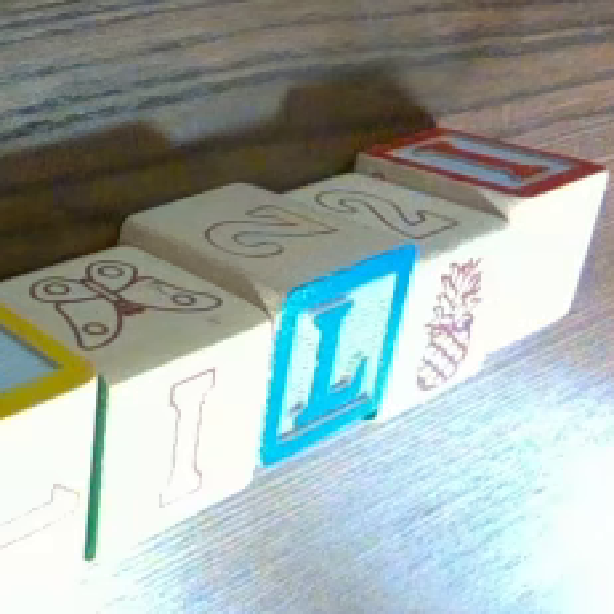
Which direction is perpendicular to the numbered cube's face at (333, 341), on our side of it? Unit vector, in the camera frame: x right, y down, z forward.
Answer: (0.80, 0.37, -0.48)
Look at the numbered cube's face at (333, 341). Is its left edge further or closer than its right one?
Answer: closer
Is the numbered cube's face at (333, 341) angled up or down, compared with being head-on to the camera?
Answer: down
